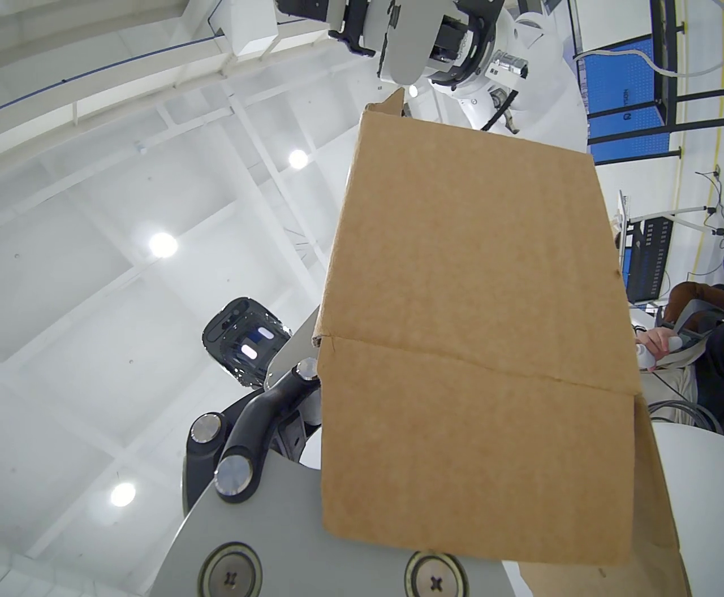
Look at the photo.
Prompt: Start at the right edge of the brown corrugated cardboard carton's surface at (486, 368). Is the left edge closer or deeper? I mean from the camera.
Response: Closer.

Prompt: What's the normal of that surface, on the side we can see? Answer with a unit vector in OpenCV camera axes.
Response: (0.08, -0.28, -0.96)

